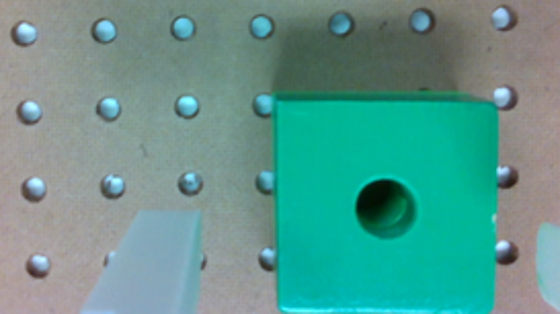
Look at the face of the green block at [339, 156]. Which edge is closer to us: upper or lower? Upper
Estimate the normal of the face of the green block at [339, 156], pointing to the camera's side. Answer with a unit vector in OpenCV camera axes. x=0.07, y=0.21, z=-0.98
